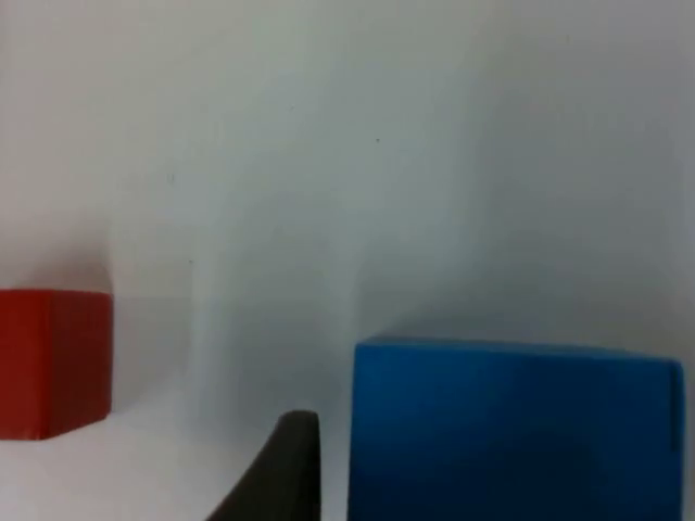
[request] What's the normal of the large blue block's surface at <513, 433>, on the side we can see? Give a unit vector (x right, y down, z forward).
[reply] (-0.10, -0.17, -0.98)
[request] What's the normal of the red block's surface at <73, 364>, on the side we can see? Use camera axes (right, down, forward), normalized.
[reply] (0.99, -0.05, -0.13)
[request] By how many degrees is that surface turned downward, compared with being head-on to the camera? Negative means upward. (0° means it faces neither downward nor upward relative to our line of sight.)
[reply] -1
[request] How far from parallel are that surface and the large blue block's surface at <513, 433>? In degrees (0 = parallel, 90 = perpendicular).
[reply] 88 degrees.
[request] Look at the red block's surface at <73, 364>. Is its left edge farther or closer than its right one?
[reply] Closer.
